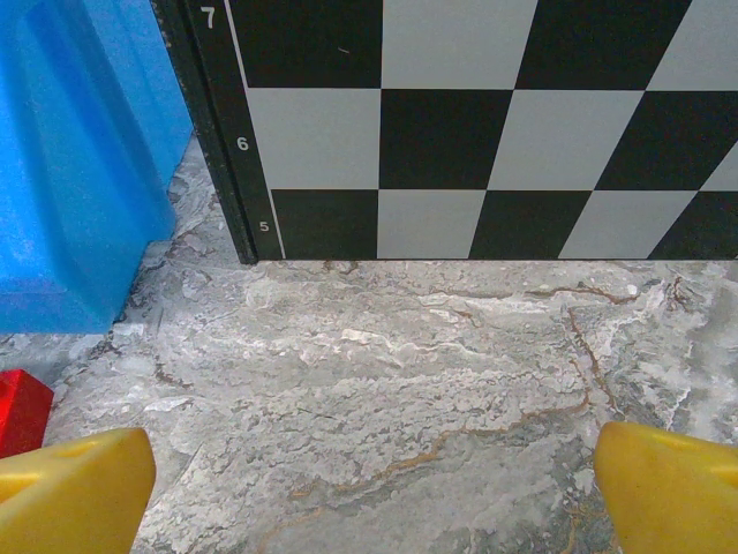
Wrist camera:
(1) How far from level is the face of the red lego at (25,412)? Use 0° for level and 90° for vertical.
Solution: 88 degrees
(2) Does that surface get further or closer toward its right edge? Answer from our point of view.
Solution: further
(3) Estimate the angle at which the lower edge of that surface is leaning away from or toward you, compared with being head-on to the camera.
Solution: toward me by 8 degrees
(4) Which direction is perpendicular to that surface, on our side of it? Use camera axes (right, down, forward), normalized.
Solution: x=0.99, y=-0.14, z=0.07
